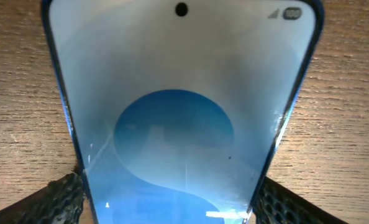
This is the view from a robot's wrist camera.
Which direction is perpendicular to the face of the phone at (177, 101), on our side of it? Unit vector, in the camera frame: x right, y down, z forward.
(0.05, 0.43, -0.90)
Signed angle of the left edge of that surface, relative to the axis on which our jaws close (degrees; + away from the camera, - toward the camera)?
0
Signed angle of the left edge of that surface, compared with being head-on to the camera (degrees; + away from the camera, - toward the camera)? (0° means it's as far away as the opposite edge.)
-1
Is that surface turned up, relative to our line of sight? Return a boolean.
false
